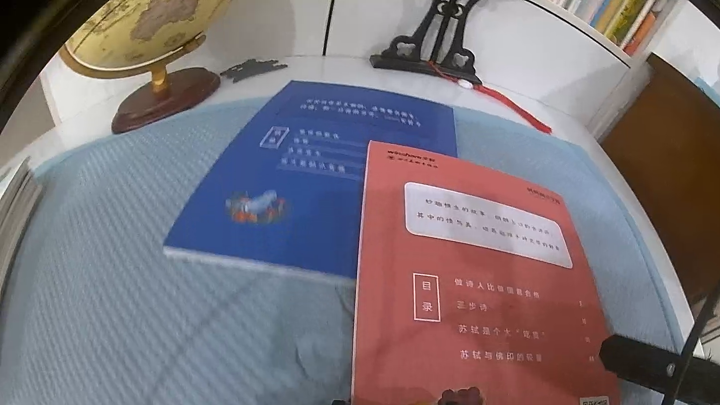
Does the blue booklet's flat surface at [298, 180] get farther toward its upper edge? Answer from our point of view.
Yes.
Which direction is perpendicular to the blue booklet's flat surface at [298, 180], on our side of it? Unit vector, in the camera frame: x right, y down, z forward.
(0.14, -0.70, -0.70)
